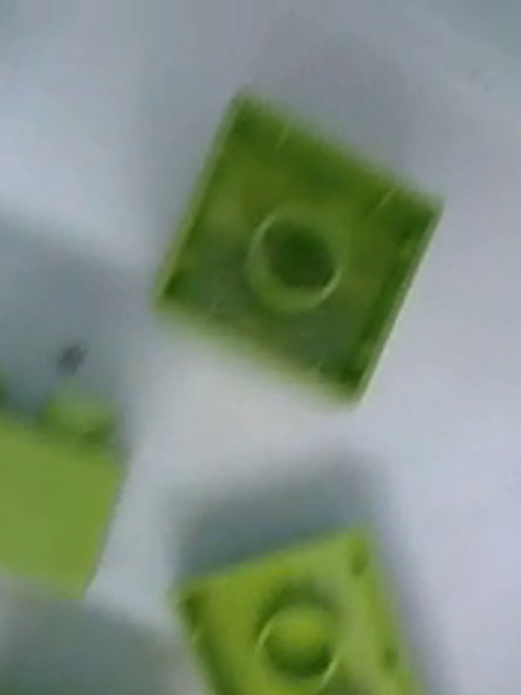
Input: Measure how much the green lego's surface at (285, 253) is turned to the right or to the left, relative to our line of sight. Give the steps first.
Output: Normal (right, down, forward): (0.08, -0.09, -0.99)
Result: 6° right
